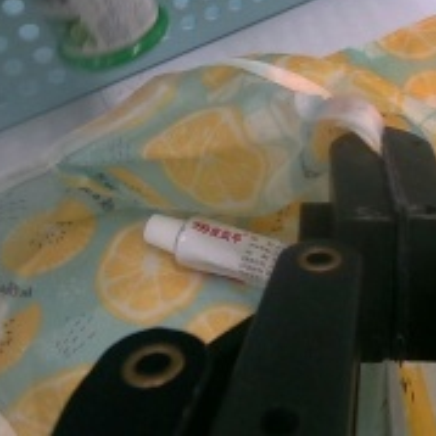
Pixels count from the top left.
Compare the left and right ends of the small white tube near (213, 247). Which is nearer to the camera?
Right.
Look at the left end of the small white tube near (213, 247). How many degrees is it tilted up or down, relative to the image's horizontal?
18° up.
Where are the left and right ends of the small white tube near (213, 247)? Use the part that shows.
(146, 225) and (278, 268)
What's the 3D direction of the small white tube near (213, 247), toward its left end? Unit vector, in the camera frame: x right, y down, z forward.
x=-0.87, y=-0.28, z=0.40
